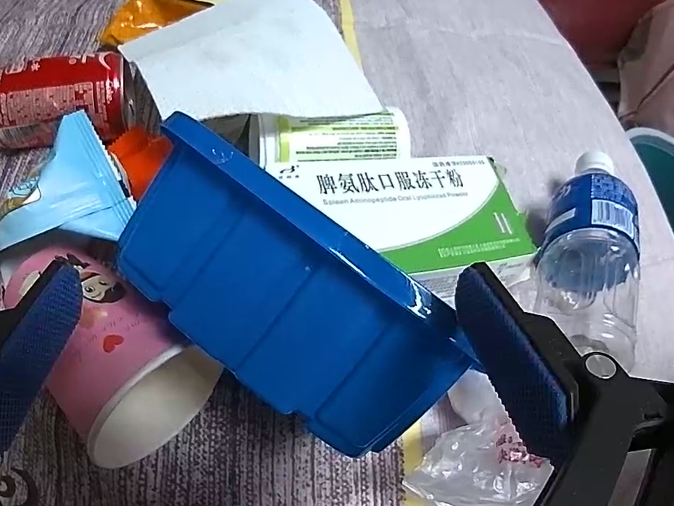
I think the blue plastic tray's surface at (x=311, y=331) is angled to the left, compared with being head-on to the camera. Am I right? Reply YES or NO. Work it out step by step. Normal (right, down, forward): x=-0.12, y=0.13, z=-0.99
Result: YES
